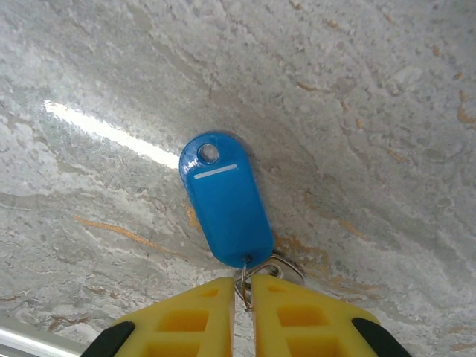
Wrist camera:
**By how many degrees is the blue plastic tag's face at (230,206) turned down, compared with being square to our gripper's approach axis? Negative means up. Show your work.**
Normal (right, down, forward): x=0.01, y=0.33, z=-0.94
Fingers: x=0.00, y=-0.43, z=0.91
Result: -6

